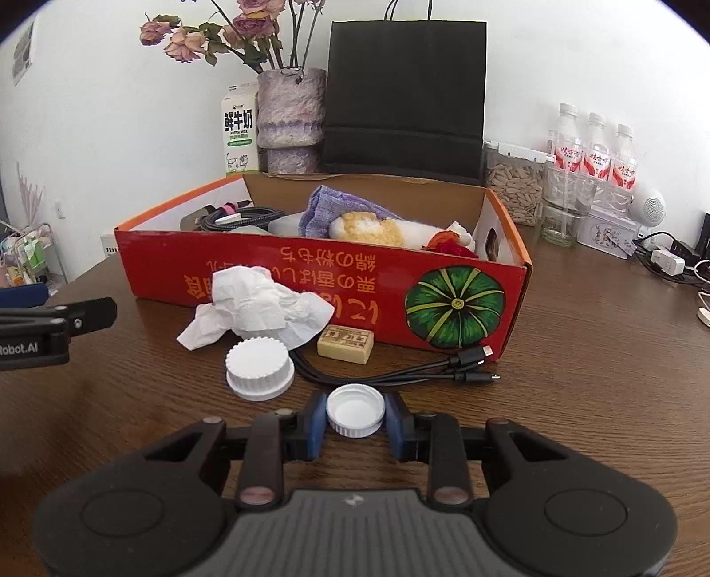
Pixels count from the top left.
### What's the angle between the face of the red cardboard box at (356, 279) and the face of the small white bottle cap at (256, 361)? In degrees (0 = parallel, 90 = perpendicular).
88 degrees

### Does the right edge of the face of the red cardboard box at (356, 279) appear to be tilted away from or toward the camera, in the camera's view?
toward

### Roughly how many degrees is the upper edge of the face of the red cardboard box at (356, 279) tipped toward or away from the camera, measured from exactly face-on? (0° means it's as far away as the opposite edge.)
toward by 31 degrees

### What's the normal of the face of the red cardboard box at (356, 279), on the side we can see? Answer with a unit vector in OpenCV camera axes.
(-0.26, 0.51, -0.82)

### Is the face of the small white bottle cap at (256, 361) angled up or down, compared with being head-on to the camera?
up

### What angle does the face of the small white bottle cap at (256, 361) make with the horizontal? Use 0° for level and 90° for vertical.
2 degrees

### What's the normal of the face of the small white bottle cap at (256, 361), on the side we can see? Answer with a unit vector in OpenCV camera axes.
(-0.02, -0.87, -0.49)

